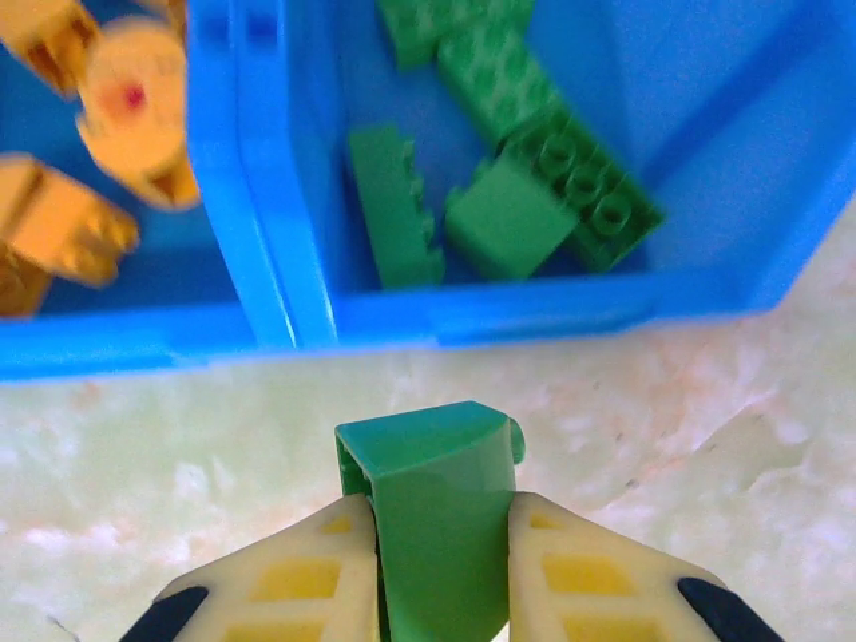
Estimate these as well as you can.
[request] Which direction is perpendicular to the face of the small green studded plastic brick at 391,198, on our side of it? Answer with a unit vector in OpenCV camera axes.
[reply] [-0.05, -0.22, -0.97]
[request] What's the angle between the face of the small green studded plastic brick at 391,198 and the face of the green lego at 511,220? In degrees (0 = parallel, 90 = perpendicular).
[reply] 4°
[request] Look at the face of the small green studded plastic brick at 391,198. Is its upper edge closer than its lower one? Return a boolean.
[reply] False
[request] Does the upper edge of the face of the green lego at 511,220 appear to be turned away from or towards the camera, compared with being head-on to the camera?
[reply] Away from the camera
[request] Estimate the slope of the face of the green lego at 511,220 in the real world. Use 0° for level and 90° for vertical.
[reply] 2°
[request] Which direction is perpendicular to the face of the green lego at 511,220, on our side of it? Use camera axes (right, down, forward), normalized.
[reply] [0.00, -0.18, -0.98]
